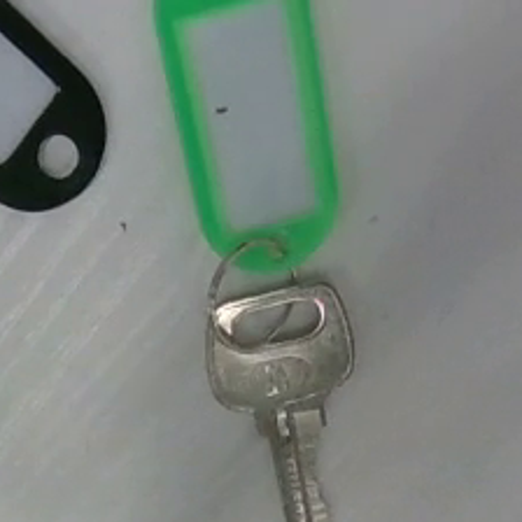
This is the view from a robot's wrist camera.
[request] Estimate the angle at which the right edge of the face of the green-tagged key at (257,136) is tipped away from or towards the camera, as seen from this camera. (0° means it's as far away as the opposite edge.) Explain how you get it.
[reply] Normal (right, down, forward): (0.25, 0.15, -0.96)
Result: Away from the camera by 14 degrees
